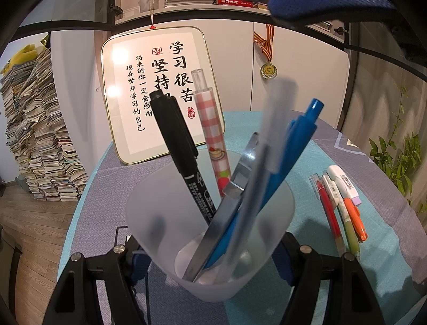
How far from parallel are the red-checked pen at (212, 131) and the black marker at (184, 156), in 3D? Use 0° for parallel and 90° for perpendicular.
5°

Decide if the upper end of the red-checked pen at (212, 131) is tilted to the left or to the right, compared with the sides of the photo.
left

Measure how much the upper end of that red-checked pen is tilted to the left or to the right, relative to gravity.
13° left

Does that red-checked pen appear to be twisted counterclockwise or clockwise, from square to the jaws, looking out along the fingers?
CCW

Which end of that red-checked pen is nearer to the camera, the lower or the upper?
upper

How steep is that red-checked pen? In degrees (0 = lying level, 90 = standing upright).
73°

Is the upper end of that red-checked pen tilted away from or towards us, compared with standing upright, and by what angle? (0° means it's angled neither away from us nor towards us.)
11° away

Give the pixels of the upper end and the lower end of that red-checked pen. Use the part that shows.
(197, 69) and (228, 195)

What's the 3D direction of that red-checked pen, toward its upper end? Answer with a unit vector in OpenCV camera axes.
[-0.23, -0.88, -0.42]

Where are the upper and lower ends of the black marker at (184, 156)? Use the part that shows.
(158, 89) and (212, 222)

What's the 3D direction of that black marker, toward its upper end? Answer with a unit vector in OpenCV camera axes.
[-0.30, -0.88, -0.37]

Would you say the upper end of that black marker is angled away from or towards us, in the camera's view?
towards

